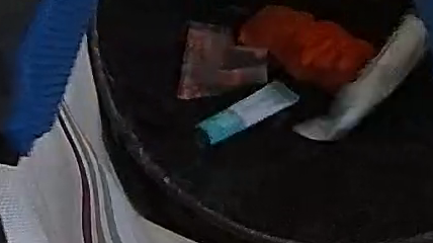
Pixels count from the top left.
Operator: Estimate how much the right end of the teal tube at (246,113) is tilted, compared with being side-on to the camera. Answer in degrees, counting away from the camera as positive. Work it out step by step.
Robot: Ends: right (294,88); left (198,138)
Axis, left to right (right, down, forward): x=0.78, y=-0.42, z=0.46
Result: 31
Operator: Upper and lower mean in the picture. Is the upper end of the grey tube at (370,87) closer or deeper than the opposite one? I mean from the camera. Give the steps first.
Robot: Ends: upper (425,24); lower (312,148)
Axis, lower to upper (right, down, forward): x=0.72, y=-0.69, z=0.08
Result: Deeper.
